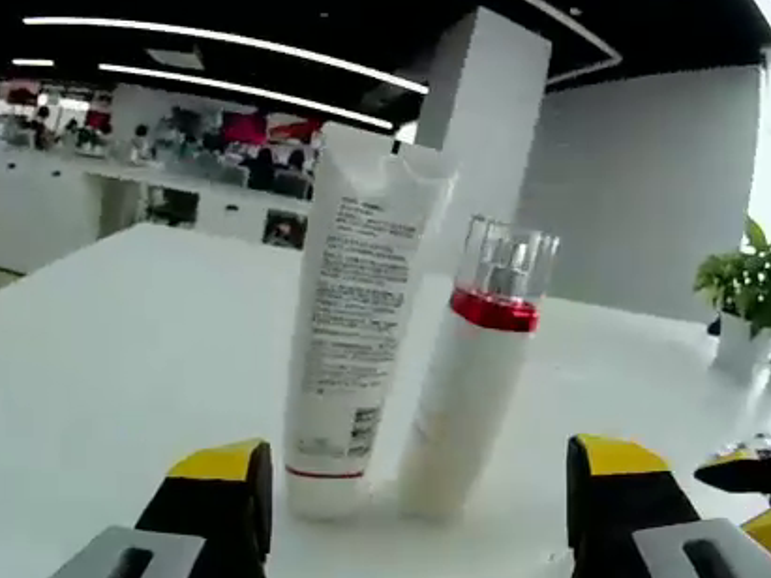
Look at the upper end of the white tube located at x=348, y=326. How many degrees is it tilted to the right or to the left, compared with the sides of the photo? 11 degrees right
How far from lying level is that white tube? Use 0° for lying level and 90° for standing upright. 85 degrees
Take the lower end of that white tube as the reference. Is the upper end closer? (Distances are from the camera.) yes
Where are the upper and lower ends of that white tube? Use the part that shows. x=388, y=133 and x=316, y=518
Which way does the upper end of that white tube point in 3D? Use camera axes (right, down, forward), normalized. x=0.20, y=-0.97, z=-0.15
